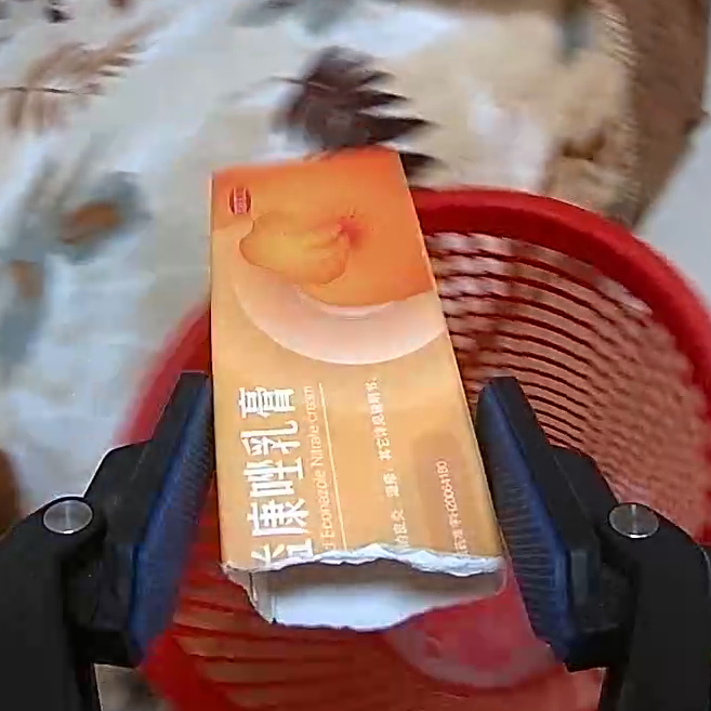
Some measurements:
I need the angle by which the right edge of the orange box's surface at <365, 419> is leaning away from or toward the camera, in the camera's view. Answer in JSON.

{"direction": "away", "degrees": 4}

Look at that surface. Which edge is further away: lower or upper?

the upper edge

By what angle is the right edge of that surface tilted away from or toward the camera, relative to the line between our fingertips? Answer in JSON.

{"direction": "away", "degrees": 2}

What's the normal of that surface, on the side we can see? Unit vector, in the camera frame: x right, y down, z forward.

x=0.05, y=-0.49, z=-0.87

